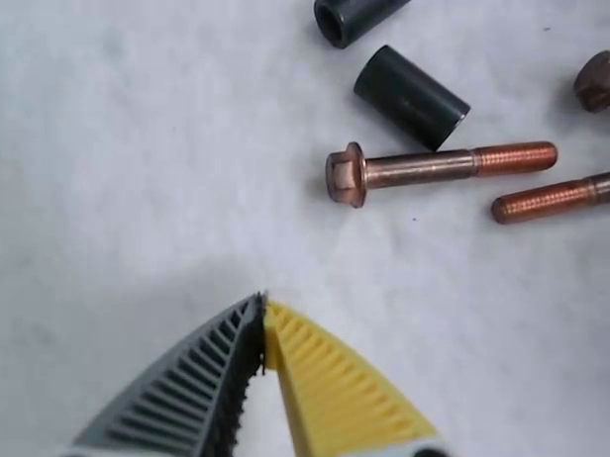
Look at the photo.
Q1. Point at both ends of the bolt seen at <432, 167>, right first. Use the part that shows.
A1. <557, 155> and <325, 177>

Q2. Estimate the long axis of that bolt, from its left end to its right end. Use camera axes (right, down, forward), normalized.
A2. (0.98, -0.11, 0.15)

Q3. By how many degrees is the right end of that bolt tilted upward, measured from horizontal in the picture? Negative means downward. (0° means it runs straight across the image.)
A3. 5

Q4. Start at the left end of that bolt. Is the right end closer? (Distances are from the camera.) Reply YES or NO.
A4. NO

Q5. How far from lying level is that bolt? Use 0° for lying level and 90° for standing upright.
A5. 6 degrees.

